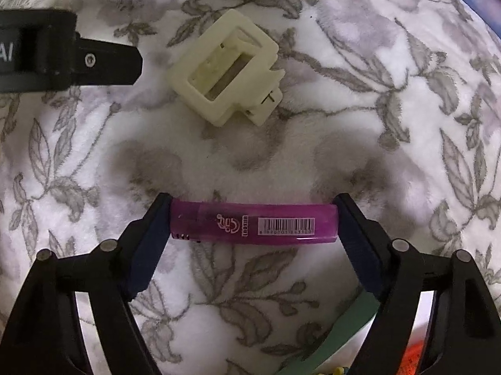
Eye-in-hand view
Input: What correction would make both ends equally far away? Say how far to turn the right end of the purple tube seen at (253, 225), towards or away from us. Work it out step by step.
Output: Ends: right (338, 224); left (169, 217)
Axis, left to right (right, down, forward): x=1.00, y=0.04, z=-0.03
Result: turn it away from us by 1°
